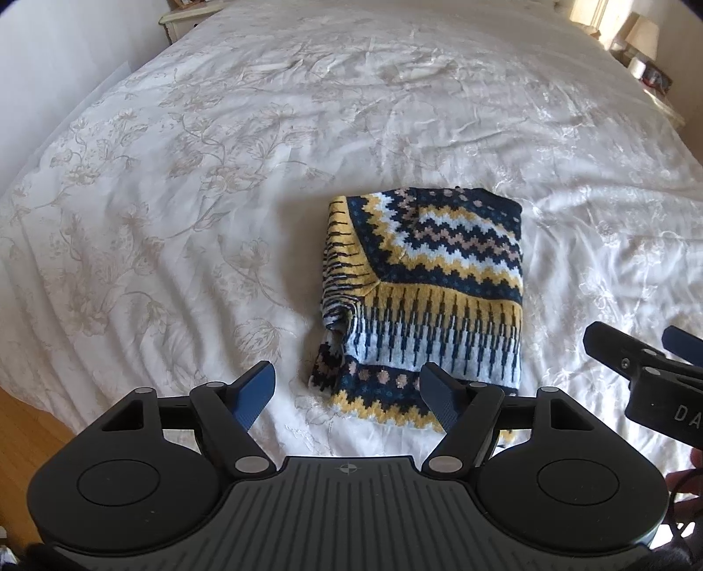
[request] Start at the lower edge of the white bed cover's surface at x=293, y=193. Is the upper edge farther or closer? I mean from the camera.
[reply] Farther.
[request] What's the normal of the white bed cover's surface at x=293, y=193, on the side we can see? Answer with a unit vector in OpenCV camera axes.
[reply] (0.04, -0.44, -0.90)
